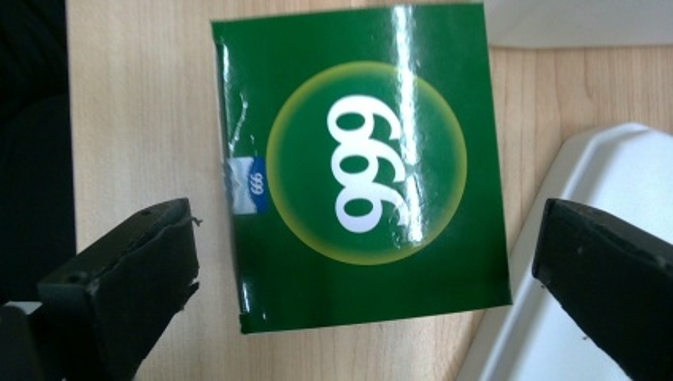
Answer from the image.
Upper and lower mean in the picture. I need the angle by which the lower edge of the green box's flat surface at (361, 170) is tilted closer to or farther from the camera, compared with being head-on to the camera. closer to the camera by 3°
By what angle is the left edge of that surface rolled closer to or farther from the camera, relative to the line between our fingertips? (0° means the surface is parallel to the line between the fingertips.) 0°
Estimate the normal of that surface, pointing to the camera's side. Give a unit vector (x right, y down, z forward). x=0.02, y=0.01, z=-1.00
